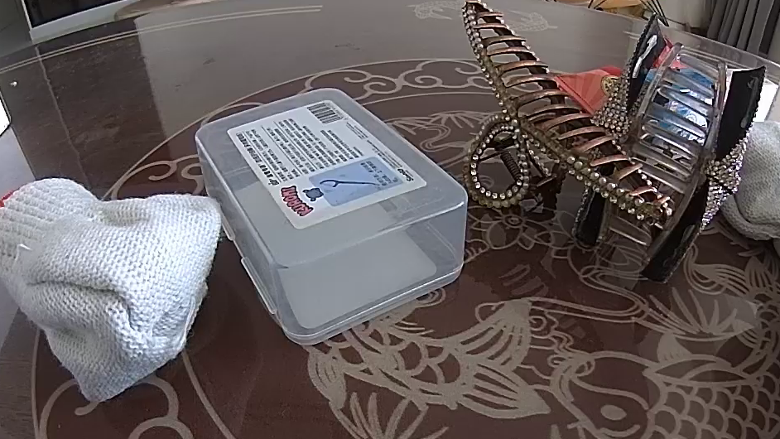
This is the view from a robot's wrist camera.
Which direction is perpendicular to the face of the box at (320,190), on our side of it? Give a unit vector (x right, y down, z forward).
(0.02, -0.77, -0.63)
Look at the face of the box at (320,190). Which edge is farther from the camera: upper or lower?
the upper edge
